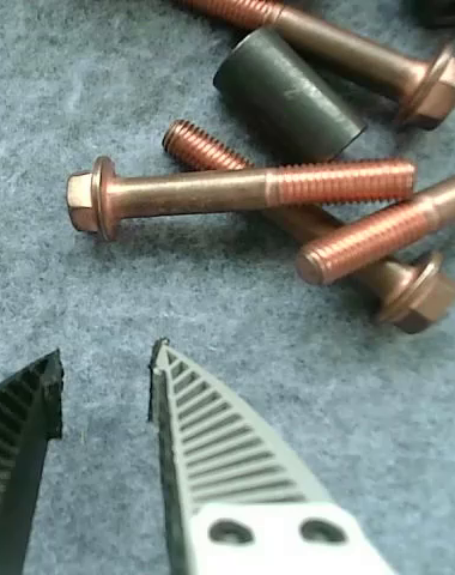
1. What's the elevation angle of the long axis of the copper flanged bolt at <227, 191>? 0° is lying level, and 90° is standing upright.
6°
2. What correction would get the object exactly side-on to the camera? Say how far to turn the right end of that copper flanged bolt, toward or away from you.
turn it toward me by 1°
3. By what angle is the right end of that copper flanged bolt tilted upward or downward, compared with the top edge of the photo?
up by 4°
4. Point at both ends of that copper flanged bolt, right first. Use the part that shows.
<414, 178> and <67, 202>
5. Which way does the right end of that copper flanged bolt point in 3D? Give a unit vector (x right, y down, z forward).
(1.00, -0.03, 0.02)
